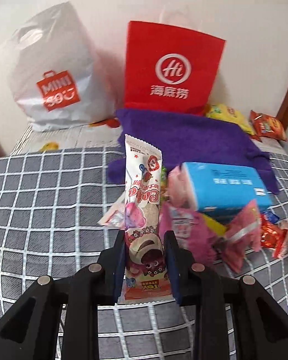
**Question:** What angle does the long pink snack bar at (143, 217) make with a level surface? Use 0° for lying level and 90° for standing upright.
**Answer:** 15 degrees.

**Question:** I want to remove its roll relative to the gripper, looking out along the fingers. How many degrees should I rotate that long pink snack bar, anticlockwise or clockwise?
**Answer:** Turn it clockwise by 2 degrees.

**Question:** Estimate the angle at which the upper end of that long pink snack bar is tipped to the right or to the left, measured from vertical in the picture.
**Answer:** Left by 2 degrees.

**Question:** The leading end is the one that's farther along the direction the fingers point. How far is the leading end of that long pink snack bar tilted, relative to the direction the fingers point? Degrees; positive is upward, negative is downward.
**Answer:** 52

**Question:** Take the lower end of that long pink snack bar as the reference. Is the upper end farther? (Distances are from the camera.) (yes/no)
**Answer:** Yes.

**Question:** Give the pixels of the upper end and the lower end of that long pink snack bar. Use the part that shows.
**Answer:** (141, 133) and (145, 301)

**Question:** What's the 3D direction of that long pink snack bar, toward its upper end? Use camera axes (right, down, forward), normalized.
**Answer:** x=-0.03, y=-0.89, z=0.45

